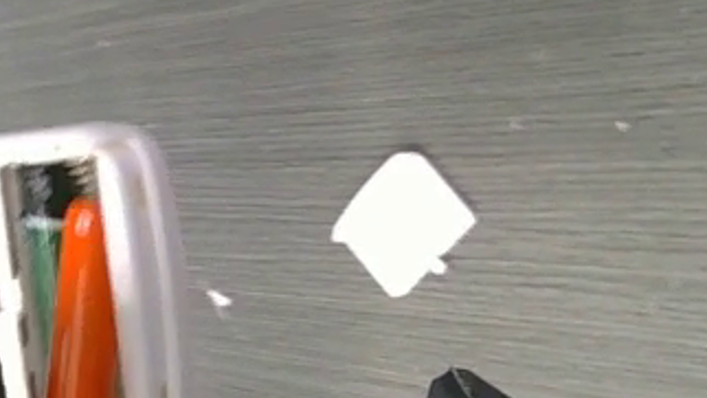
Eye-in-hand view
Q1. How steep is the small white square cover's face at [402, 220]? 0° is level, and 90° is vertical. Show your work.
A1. Normal (right, down, forward): x=-0.56, y=0.27, z=-0.78
Up: x=-0.59, y=0.22, z=-0.78
Result: 3°

